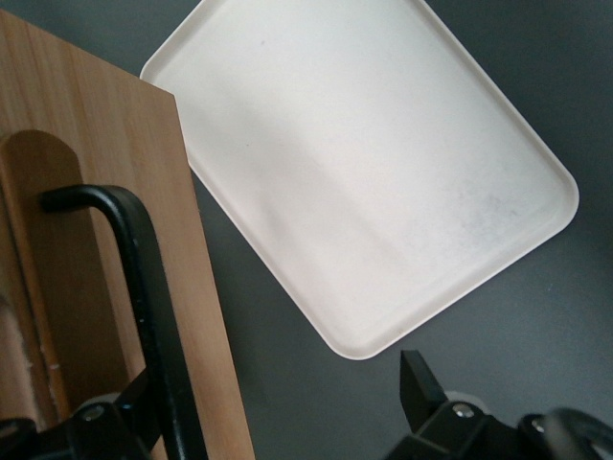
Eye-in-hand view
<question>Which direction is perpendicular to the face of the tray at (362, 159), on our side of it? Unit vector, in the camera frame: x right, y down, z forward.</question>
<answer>x=-0.24, y=0.11, z=-0.97</answer>
